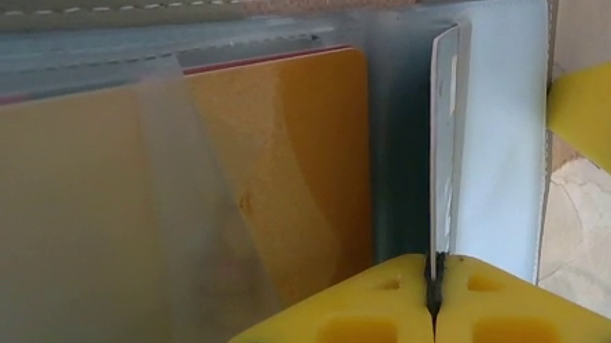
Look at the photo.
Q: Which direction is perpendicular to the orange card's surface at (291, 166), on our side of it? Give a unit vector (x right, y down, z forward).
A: x=0.59, y=0.27, z=-0.76
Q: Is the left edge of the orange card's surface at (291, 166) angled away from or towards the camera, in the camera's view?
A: towards the camera
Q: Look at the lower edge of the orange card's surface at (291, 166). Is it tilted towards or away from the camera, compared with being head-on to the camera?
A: away from the camera
